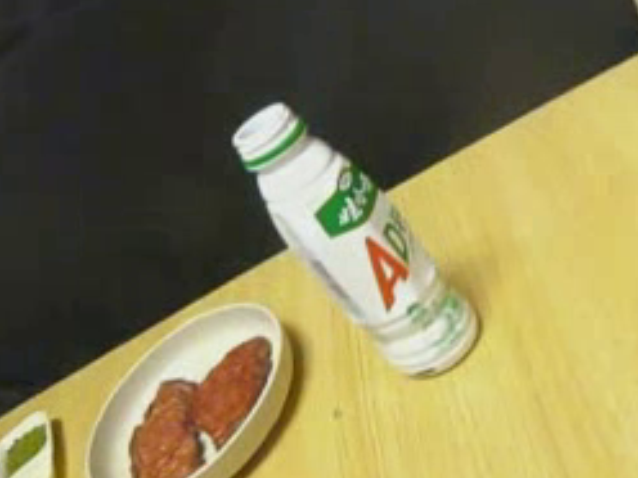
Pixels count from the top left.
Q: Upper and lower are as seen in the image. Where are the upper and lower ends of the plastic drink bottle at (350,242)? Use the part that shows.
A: (252,115) and (453,365)
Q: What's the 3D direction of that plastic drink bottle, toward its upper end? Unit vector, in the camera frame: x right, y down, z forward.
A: (-0.56, -0.77, -0.31)
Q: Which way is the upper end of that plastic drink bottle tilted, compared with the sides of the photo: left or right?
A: left
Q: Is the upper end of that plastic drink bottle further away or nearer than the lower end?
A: nearer
